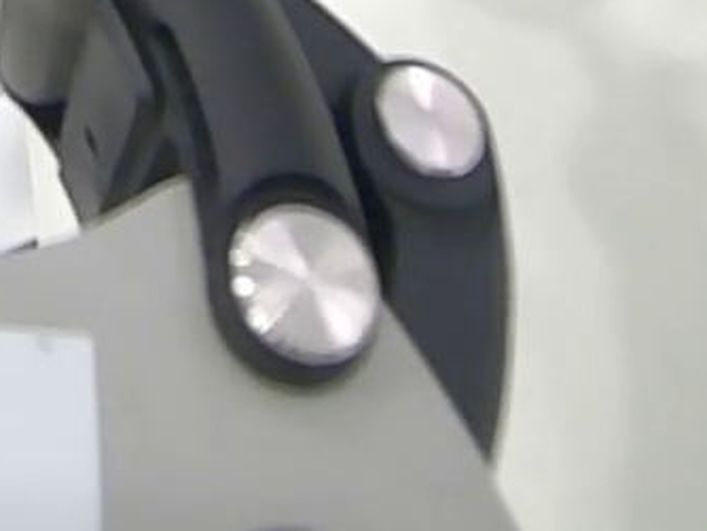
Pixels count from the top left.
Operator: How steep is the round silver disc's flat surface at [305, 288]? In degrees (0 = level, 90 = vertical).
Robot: 63°
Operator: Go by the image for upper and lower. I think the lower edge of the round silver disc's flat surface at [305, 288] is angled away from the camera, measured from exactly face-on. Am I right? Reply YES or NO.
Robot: NO
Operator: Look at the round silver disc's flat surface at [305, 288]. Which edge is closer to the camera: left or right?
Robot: left
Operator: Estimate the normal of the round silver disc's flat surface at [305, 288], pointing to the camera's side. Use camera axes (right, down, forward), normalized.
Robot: x=0.23, y=-0.63, z=-0.74
